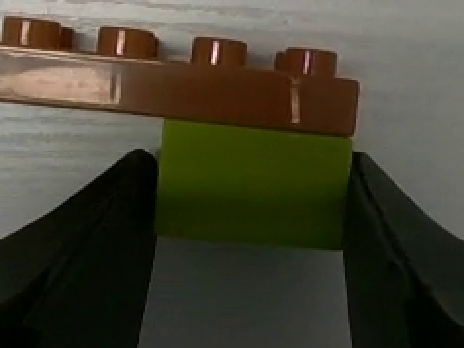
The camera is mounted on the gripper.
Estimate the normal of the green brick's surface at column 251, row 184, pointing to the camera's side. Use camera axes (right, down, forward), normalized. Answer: [0.01, 0.15, -0.99]
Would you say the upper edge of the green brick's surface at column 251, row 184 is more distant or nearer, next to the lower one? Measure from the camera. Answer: Nearer.
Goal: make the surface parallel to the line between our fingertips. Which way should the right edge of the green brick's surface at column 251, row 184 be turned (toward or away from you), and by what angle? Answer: Turn it 4° toward me.
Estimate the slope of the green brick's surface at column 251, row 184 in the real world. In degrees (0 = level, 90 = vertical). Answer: 3°.
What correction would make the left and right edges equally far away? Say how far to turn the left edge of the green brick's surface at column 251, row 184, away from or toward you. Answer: Turn it 2° away from me.
